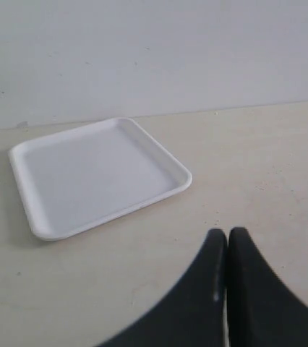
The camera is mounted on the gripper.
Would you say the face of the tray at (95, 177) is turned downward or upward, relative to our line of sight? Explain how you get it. Normal (right, down, forward): (-0.12, -0.83, -0.54)
Result: Up
